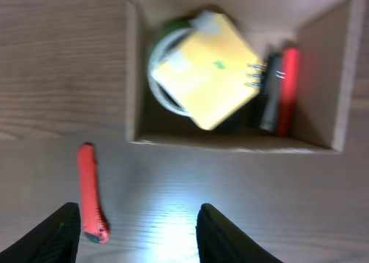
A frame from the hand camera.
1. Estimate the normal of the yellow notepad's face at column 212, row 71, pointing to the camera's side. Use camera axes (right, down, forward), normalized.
x=0.02, y=0.09, z=-1.00
